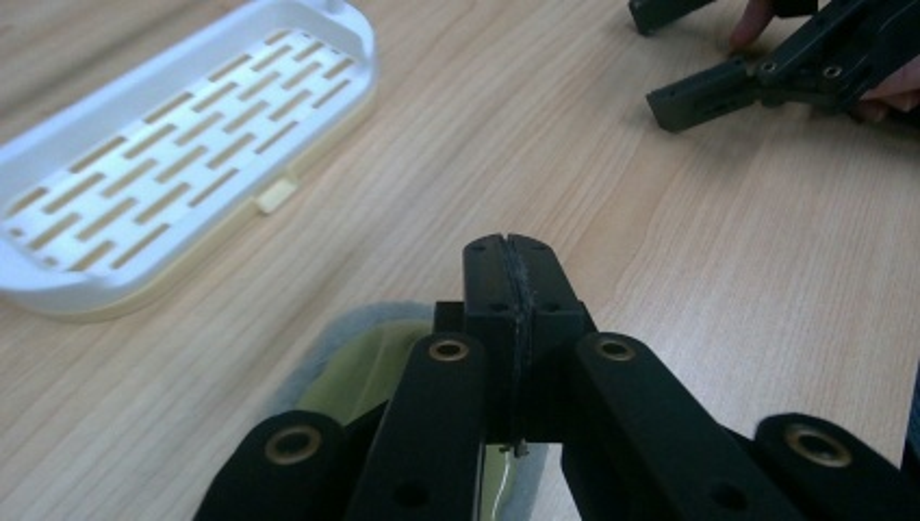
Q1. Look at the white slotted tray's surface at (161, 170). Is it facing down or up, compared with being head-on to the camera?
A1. Up.

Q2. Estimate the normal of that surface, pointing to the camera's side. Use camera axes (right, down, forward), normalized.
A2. (0.10, -0.46, -0.88)

